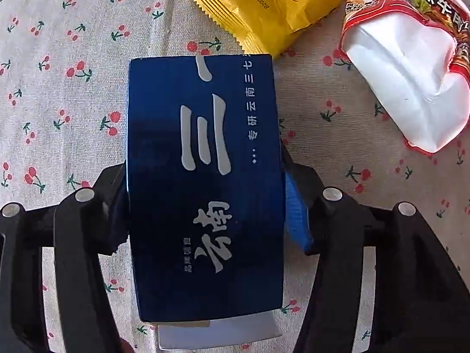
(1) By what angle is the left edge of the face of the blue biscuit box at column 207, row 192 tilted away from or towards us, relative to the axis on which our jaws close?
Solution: 2 degrees towards us
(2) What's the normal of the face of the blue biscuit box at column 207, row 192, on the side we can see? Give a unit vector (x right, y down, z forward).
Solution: [0.15, 0.06, -0.99]
